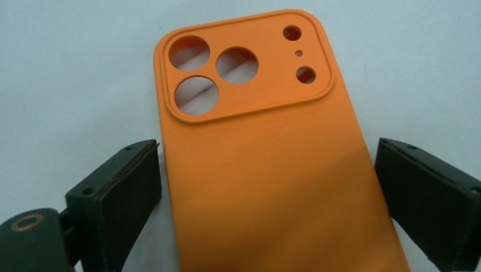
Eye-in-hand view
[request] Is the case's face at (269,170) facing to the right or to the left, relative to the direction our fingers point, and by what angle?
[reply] 0 degrees
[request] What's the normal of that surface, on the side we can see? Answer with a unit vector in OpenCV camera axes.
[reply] (0.00, -0.25, -0.97)
